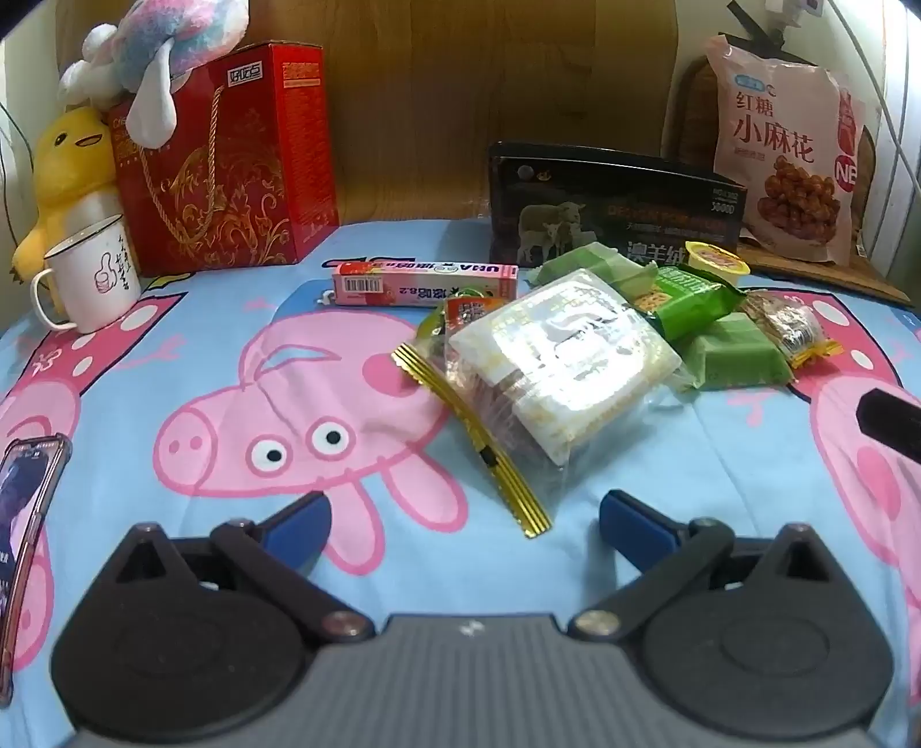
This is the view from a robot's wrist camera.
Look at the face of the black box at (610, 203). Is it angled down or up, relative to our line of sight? down
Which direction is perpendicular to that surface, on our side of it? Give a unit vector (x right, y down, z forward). [-0.07, 0.57, -0.82]
